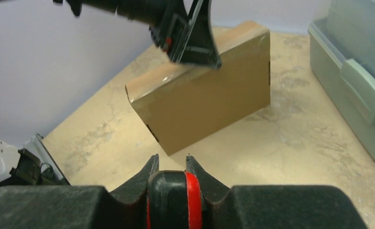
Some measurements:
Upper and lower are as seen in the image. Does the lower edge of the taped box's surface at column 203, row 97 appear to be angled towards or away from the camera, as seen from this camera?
Away
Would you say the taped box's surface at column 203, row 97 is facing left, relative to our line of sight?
No
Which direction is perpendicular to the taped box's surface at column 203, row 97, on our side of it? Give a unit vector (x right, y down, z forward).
[0.37, 0.63, -0.69]
